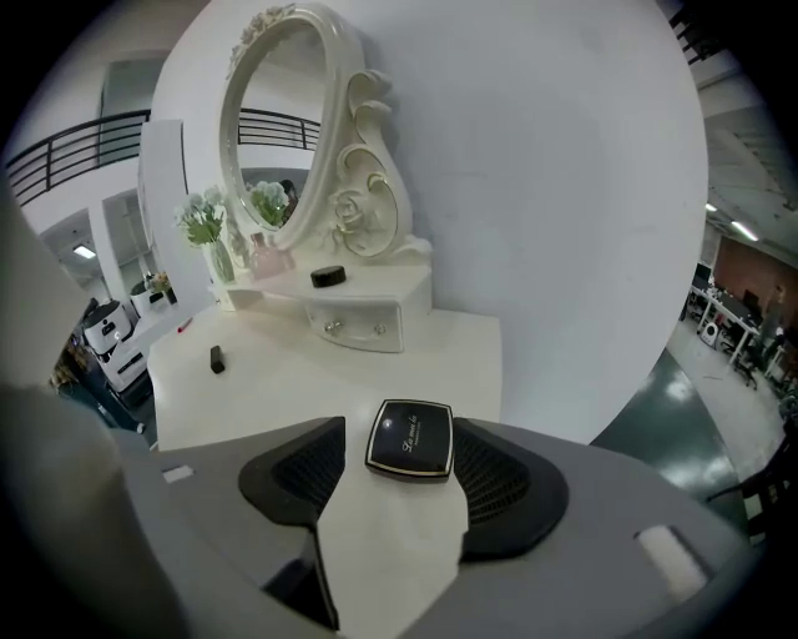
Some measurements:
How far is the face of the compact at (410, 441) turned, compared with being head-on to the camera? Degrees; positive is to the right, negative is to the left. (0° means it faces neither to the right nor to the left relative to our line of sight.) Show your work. Normal (right, down, forward): x=-0.08, y=-0.83, z=-0.56
Result: -2
